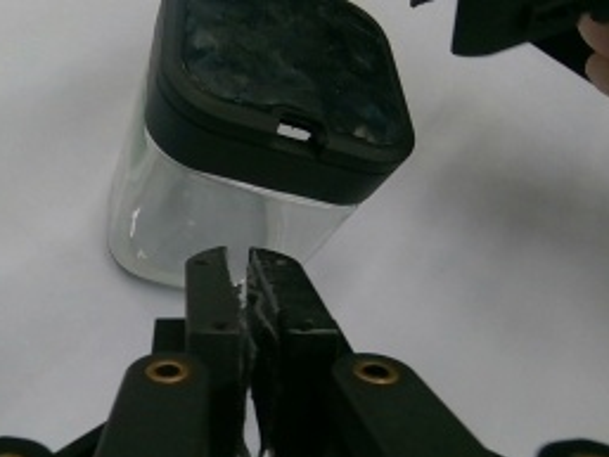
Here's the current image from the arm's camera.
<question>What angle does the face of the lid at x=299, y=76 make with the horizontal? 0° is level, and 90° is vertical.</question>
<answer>3°</answer>
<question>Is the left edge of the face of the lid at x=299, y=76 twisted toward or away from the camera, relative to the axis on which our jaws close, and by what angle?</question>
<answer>Toward by 15°</answer>
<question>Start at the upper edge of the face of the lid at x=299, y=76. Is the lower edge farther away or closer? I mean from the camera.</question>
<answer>Closer</answer>
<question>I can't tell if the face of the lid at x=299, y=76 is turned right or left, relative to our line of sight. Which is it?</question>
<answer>Right</answer>
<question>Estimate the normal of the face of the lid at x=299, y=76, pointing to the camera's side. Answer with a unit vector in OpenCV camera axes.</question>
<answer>[0.43, -0.56, -0.71]</answer>
